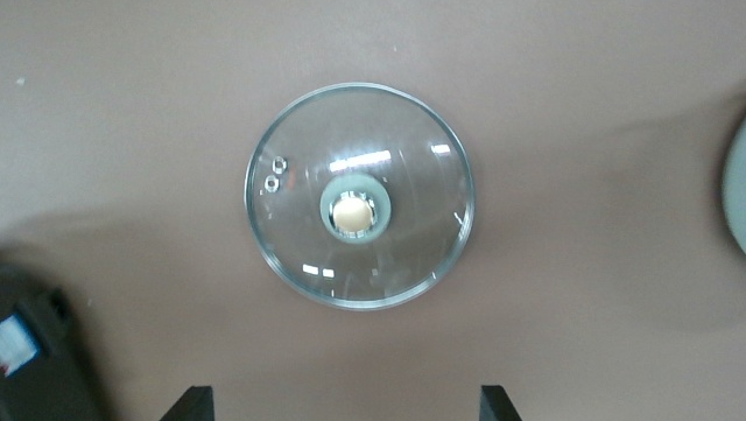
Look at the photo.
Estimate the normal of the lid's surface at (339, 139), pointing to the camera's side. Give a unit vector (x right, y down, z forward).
x=-0.04, y=0.22, z=-0.97
